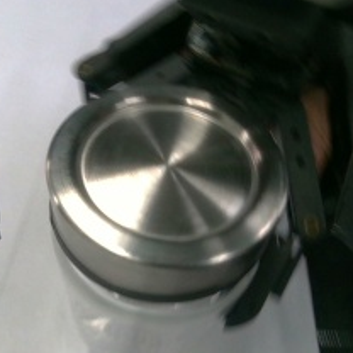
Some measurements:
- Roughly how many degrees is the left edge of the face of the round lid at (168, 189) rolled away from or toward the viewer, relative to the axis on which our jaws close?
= toward by 5 deg
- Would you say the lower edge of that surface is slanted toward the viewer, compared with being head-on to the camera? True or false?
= true
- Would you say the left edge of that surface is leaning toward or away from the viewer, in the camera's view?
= toward
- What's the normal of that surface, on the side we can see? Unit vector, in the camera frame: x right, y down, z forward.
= (0.15, -0.58, -0.80)
